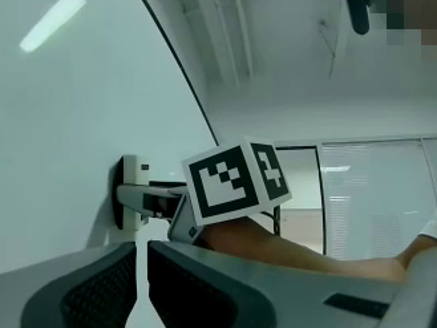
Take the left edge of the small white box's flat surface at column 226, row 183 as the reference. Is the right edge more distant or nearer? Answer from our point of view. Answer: Nearer.
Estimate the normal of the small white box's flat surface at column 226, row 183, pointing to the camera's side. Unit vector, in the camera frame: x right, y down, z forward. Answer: (-0.25, -0.14, -0.96)
